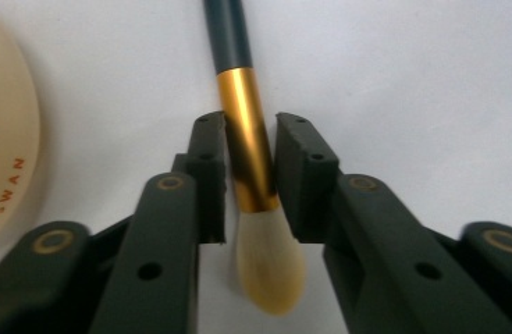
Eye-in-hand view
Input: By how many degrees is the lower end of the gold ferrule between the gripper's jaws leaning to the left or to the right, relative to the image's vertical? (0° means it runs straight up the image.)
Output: To the right by 9 degrees
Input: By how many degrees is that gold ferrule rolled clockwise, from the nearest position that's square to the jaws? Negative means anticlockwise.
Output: -10
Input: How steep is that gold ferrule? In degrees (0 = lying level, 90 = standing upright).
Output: 2 degrees
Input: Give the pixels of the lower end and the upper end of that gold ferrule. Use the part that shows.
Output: 259,212 and 235,68
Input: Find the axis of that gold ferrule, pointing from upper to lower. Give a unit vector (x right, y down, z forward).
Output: [0.16, 0.98, 0.13]
